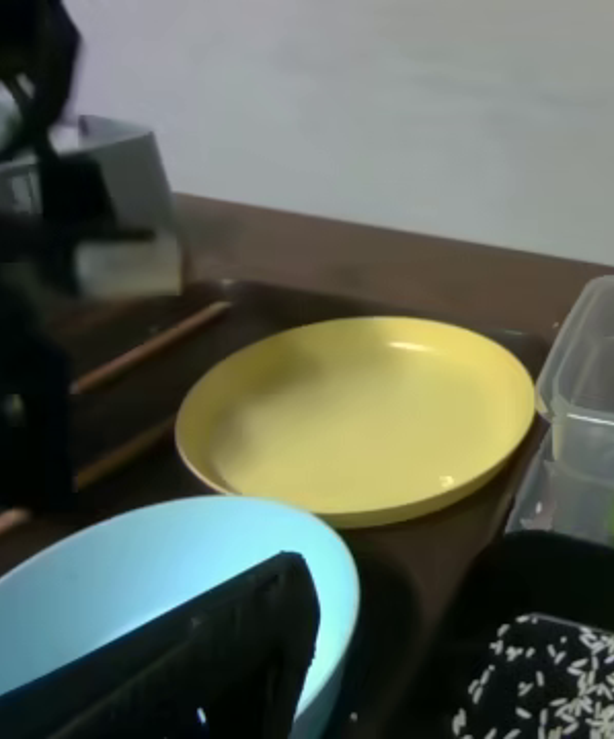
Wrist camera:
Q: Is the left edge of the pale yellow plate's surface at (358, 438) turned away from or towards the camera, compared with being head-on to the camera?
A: away from the camera
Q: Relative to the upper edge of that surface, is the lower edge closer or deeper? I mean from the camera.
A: closer
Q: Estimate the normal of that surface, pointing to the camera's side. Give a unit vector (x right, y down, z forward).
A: x=-0.14, y=-0.84, z=-0.52
